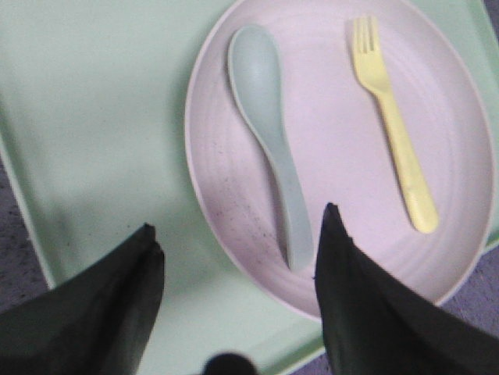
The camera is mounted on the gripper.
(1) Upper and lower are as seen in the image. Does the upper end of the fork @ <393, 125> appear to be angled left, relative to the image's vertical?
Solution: Yes
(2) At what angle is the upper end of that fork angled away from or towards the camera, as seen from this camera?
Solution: Away from the camera by 3°
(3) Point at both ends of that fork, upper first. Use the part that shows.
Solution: <355, 19> and <431, 232>
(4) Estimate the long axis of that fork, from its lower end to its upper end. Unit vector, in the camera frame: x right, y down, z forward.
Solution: x=-0.32, y=-0.95, z=0.02
